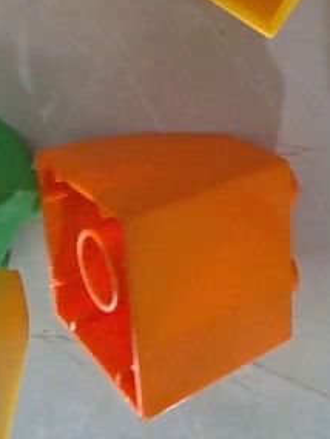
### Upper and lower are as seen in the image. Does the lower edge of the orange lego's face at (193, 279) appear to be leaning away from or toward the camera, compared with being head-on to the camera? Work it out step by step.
Normal (right, down, forward): [0.53, 0.31, -0.79]
Result: Away.

